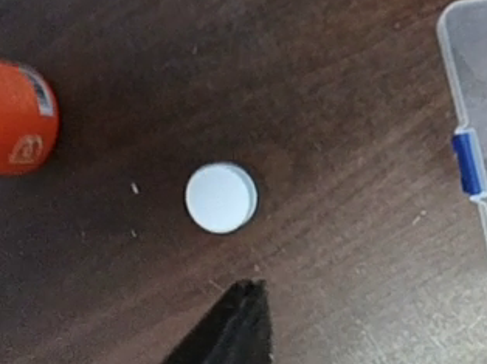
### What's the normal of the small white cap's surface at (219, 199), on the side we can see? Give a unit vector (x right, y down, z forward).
[-0.25, 0.09, -0.96]

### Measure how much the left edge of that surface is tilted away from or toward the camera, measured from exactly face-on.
Away by 17 degrees.

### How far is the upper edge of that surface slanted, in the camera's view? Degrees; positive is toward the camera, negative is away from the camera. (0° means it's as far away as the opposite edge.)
7

